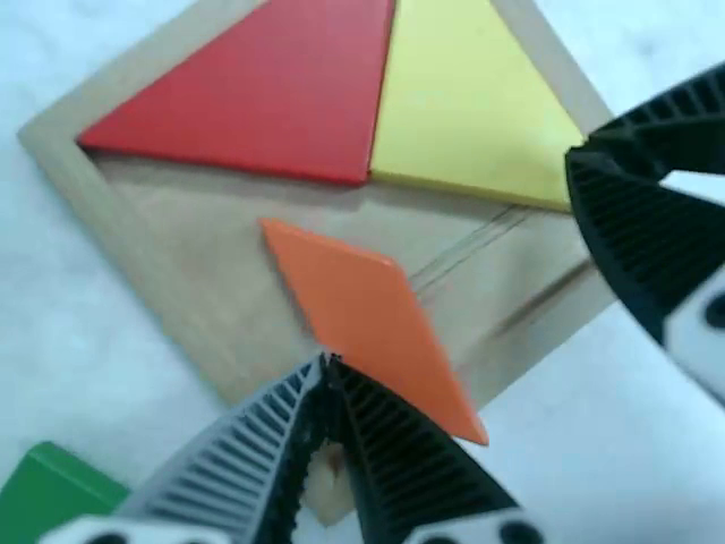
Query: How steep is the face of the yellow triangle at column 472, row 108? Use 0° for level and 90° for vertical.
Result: 2°.
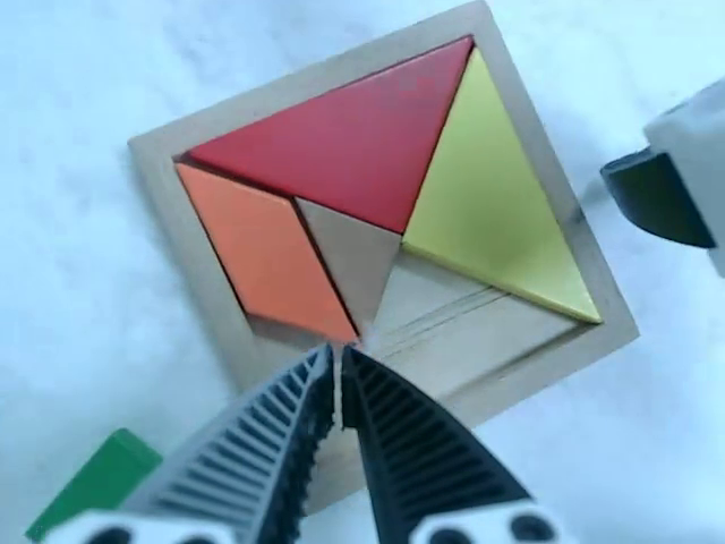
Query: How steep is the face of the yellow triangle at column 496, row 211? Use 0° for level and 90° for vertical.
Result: 1°.
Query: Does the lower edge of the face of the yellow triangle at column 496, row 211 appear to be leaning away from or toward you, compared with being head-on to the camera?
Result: Toward.
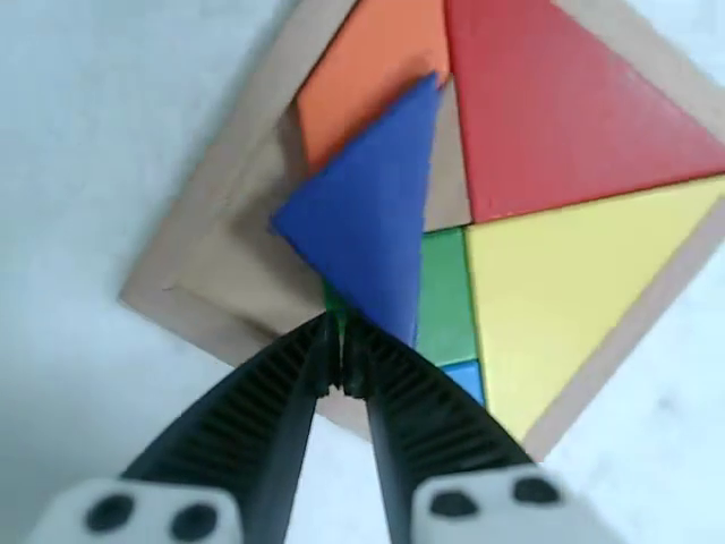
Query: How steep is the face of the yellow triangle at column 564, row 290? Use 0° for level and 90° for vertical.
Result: 4°.
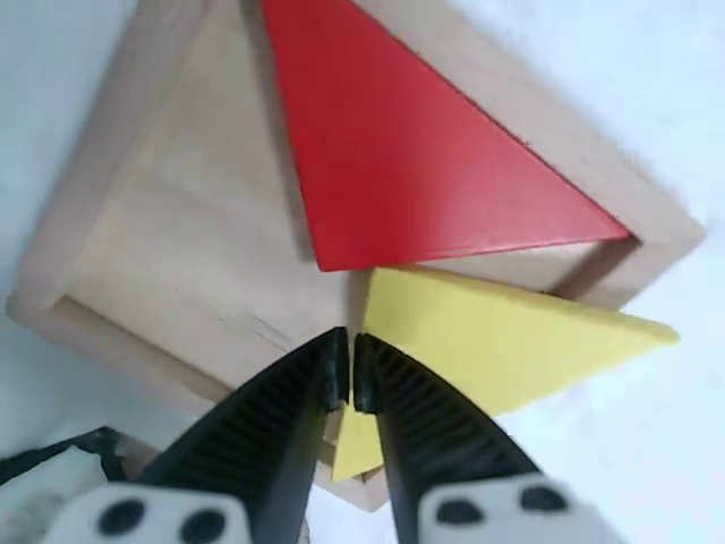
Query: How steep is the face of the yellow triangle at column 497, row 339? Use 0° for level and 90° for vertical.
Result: 9°.
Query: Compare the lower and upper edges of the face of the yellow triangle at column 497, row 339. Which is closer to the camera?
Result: Upper.
